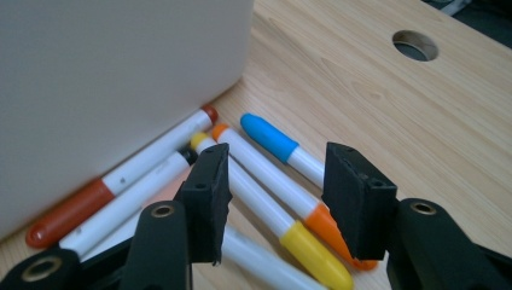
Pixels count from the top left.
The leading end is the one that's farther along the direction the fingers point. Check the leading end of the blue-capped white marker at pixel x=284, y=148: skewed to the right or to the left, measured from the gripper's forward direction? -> To the left.
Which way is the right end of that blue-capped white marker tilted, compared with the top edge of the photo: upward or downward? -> Downward.
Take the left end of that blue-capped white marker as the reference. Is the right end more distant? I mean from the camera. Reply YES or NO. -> NO
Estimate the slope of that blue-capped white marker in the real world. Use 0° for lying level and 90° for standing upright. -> 2 deg.
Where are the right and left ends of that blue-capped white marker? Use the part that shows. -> x=328, y=179 and x=241, y=117
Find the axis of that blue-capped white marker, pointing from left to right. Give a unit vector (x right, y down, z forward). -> x=0.77, y=0.57, z=-0.29
